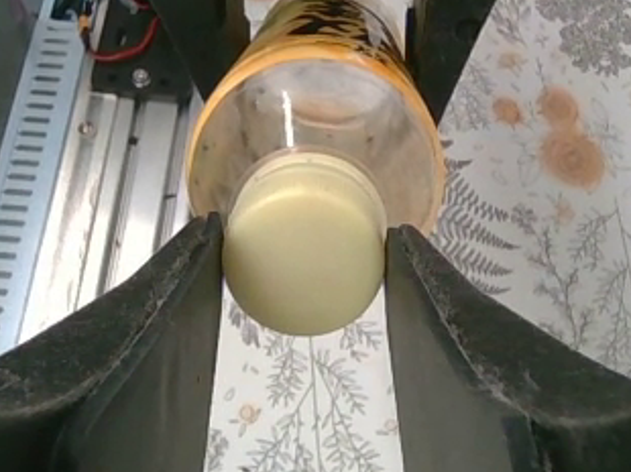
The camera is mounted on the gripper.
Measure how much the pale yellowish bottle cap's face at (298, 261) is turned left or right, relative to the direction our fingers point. 0°
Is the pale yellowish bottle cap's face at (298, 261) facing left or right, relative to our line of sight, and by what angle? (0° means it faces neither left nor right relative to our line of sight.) Left by 1°
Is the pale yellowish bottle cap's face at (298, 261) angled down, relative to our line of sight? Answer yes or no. Yes
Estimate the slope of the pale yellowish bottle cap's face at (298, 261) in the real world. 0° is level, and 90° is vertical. 50°
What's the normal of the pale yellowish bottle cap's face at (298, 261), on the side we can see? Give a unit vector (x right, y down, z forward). (0.01, 0.46, -0.89)
